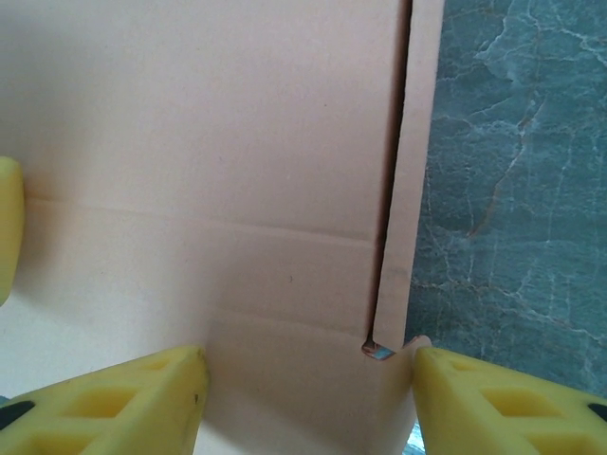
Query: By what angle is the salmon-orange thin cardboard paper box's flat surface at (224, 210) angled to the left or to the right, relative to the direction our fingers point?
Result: left by 21 deg
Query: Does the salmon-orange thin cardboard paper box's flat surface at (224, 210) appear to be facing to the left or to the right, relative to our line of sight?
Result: left
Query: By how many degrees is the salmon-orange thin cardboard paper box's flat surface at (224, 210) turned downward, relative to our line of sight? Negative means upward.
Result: 1
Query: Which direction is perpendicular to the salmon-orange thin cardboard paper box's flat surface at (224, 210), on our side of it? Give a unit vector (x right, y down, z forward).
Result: x=-0.34, y=0.05, z=-0.94
